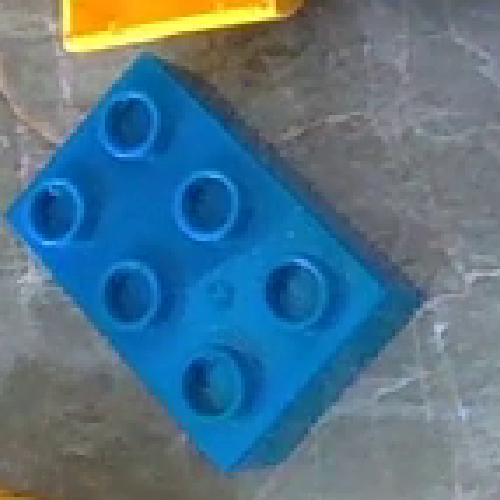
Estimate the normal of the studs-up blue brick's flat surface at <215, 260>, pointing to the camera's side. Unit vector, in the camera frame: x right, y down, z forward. [-0.33, -0.07, -0.94]
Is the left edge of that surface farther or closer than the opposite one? Farther.
